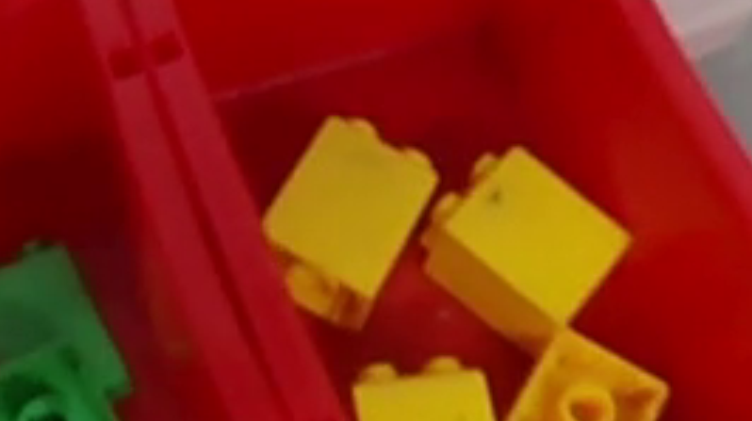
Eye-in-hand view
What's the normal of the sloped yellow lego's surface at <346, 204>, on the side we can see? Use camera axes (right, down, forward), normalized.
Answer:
(0.18, -0.37, -0.91)
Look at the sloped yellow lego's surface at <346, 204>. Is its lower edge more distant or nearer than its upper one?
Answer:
Nearer
